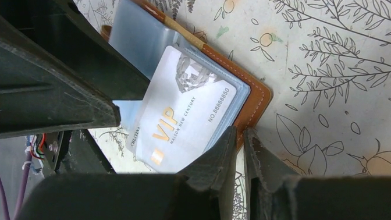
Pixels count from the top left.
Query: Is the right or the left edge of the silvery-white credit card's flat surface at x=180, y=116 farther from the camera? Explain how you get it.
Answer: Normal (right, down, forward): [-0.52, 0.14, -0.84]
Result: the left edge
